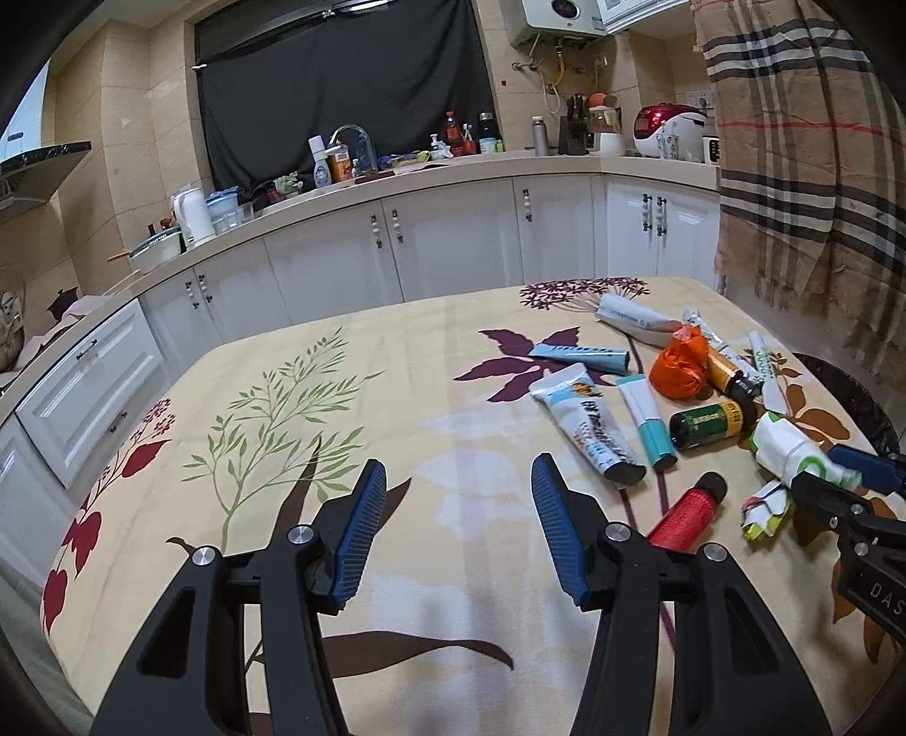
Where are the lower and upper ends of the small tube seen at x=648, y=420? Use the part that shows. x=665, y=469 and x=629, y=373
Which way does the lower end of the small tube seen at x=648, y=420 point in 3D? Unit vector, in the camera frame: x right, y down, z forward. x=-0.19, y=0.51, z=-0.84
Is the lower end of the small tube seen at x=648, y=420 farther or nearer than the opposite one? Nearer.
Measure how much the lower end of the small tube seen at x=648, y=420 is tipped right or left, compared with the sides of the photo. 21 degrees right.
